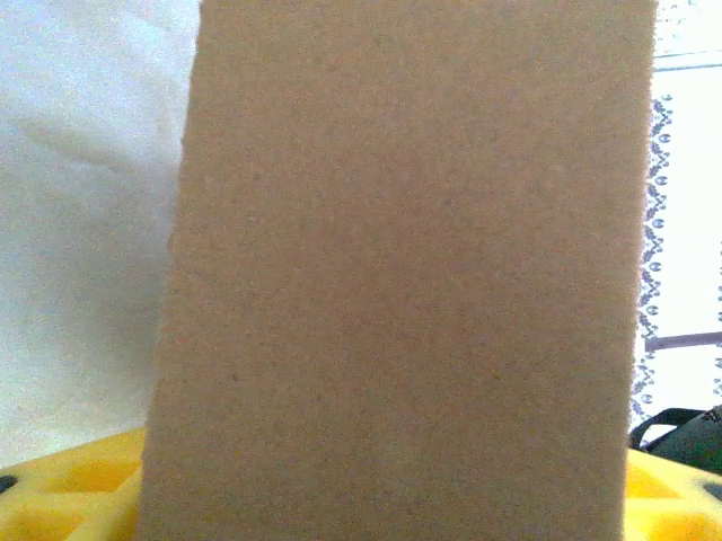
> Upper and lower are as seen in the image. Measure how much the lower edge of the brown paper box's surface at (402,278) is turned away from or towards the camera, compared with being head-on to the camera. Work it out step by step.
Normal (right, down, forward): [-0.02, -0.02, -1.00]
Result: 0 deg
